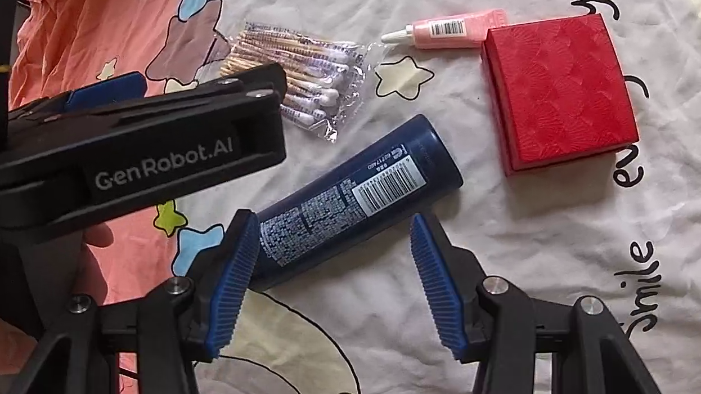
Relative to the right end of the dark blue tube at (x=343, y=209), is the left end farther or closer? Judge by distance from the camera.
farther

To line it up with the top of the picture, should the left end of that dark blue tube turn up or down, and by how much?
turn it up by 31 deg

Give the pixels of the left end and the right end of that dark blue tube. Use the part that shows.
(x=239, y=269) and (x=444, y=144)

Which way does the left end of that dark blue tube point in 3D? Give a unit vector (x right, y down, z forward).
(-0.82, 0.51, 0.26)

